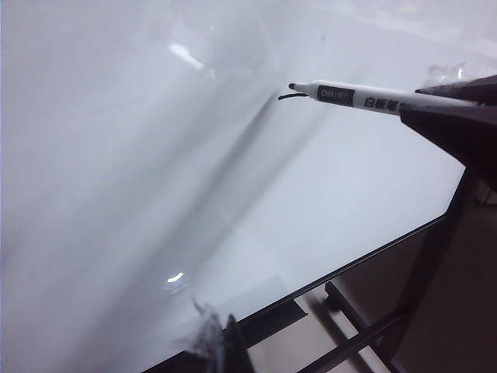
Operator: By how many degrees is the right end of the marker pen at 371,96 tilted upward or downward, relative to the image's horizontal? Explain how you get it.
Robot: Ends: right 477,107; left 279,87
Result: 6° downward
